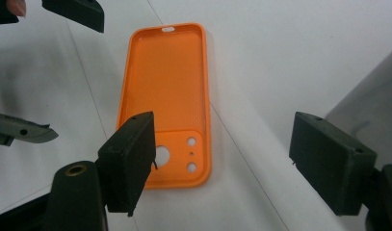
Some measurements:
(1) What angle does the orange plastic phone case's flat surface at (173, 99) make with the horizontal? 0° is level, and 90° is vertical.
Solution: 1 deg
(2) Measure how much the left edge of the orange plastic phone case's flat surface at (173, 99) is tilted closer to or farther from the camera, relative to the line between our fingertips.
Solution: 8 deg farther
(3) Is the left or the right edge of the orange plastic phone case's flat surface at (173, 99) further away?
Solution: left
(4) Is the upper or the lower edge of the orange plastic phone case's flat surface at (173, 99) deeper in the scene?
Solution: upper
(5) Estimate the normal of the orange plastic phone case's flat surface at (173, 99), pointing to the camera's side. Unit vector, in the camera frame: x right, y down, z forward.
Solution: [-0.16, -0.37, -0.92]
